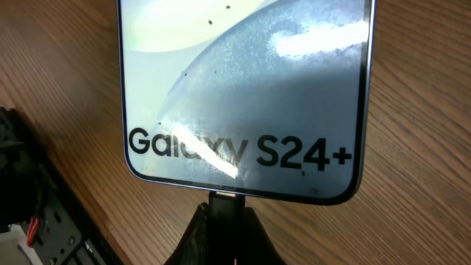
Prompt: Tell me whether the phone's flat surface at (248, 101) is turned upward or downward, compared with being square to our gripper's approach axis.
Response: upward

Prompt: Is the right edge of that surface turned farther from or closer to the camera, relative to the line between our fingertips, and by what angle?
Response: 13 degrees closer to the camera

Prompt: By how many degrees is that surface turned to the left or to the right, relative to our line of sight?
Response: 10 degrees to the left

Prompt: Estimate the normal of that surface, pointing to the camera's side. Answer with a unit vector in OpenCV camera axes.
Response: [-0.23, 0.14, -0.96]

